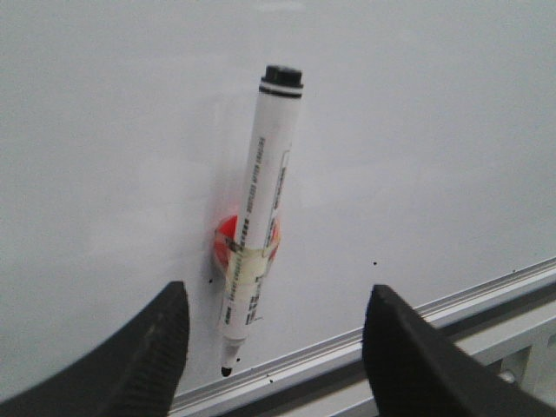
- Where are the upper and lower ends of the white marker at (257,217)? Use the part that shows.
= (286,67) and (226,376)
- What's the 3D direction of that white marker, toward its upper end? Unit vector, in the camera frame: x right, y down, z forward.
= x=0.19, y=-0.90, z=-0.38
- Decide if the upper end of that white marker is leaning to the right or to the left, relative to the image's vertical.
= right
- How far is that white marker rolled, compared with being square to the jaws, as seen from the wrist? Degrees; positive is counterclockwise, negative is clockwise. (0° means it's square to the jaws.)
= -9
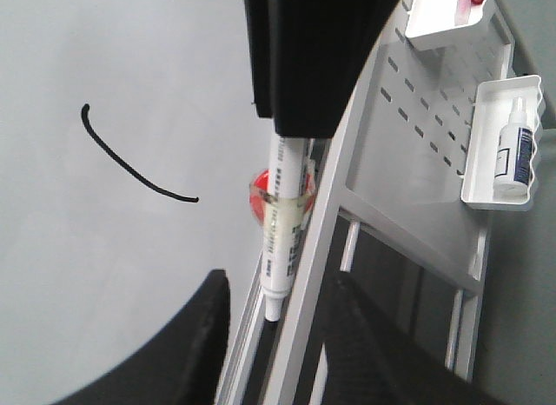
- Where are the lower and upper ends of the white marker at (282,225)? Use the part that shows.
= (272,321) and (291,134)
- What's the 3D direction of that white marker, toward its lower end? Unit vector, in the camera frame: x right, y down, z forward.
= x=-0.08, y=0.86, z=0.50
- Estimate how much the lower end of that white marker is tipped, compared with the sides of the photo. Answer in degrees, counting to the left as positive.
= 6
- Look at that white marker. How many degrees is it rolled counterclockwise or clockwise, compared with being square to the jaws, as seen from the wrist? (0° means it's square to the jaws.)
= 2° CW
